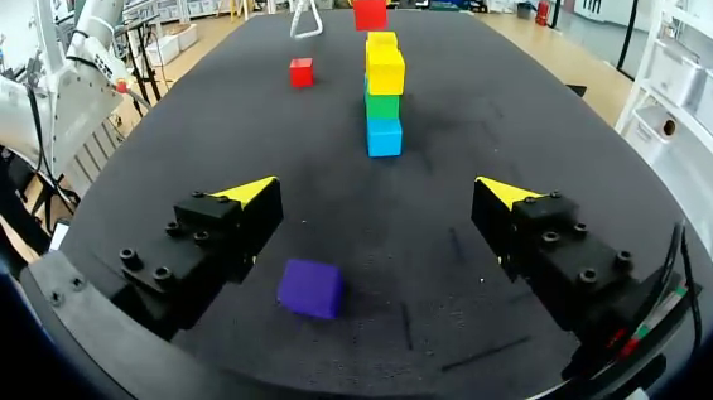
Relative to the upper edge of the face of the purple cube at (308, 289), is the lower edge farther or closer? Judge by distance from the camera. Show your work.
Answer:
Normal (right, down, forward): (-0.03, -0.57, -0.82)
Result: Closer
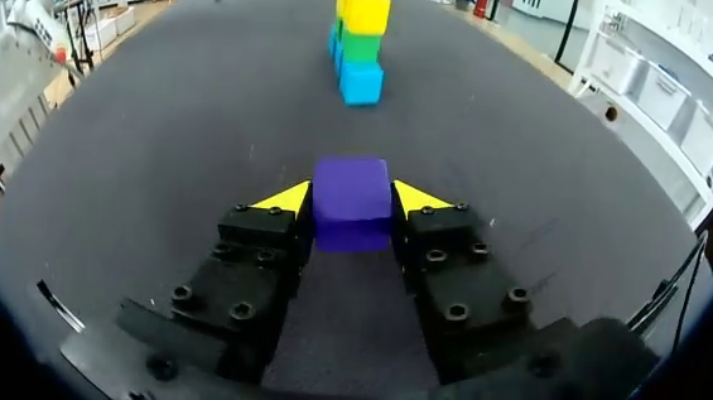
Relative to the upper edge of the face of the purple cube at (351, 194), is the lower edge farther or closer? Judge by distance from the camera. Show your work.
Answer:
Normal (right, down, forward): (0.08, -0.44, -0.90)
Result: Closer
